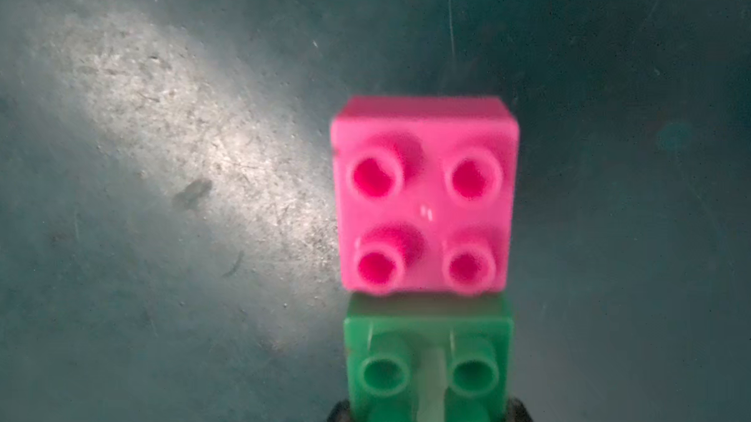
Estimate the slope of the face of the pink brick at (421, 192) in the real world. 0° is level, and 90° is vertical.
7°
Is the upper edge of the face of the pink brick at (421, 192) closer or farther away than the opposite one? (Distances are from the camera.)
Closer
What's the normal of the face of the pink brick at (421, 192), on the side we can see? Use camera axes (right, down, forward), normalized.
(-0.10, 0.27, -0.96)
